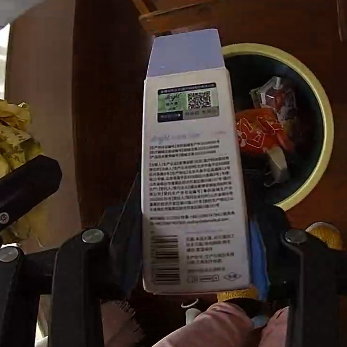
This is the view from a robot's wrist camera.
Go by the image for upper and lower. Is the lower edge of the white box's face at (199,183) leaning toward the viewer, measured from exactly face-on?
Yep

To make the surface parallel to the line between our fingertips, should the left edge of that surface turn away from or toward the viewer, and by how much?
Turn it toward the viewer by 6 deg

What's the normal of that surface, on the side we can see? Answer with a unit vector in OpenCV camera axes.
x=-0.16, y=-0.30, z=-0.94

